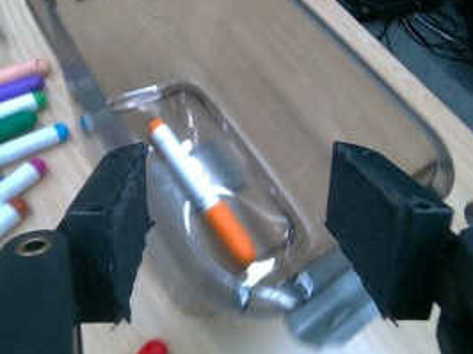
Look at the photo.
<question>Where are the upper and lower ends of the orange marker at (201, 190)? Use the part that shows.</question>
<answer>(151, 122) and (252, 261)</answer>
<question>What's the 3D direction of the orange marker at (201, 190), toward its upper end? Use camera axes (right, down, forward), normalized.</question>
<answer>[-0.59, -0.74, 0.32]</answer>
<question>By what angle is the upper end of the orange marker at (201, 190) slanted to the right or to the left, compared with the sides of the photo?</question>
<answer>36° left</answer>
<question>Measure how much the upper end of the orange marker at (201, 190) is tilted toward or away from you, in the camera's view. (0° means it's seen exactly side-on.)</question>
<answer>21° away</answer>
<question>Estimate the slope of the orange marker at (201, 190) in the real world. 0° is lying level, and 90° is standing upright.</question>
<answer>3°</answer>
